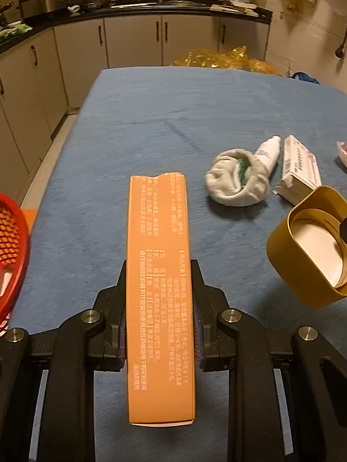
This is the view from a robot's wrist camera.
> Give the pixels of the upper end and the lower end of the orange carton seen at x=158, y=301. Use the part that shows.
x=155, y=172 and x=160, y=426
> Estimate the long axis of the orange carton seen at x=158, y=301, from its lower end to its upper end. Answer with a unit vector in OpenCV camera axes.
x=-0.04, y=-0.94, z=0.34
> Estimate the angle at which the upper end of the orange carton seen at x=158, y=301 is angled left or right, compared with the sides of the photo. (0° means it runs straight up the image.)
Left by 1°
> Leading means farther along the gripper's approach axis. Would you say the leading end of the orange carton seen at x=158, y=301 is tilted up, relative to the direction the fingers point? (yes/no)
Yes
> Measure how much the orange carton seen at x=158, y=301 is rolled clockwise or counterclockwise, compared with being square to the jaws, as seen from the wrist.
Counterclockwise by 2°
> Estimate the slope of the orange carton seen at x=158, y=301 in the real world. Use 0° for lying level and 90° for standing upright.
14°
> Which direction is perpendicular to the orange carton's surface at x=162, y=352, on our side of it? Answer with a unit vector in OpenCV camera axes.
x=0.11, y=-0.37, z=-0.92
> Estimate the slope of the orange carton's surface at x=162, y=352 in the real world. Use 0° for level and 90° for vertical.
13°
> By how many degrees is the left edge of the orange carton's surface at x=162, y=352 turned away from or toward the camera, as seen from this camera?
Toward by 4°
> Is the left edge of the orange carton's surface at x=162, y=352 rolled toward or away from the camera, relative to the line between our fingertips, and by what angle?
Toward by 3°
